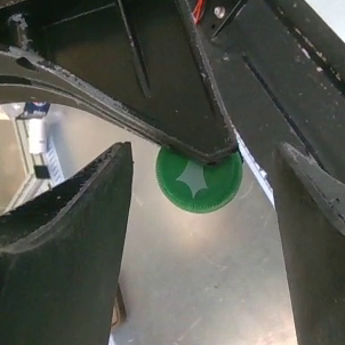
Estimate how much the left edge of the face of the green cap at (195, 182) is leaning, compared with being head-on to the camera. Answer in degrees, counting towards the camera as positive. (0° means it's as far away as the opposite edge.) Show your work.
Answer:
Normal (right, down, forward): [-0.12, -0.17, -0.98]
Result: -4
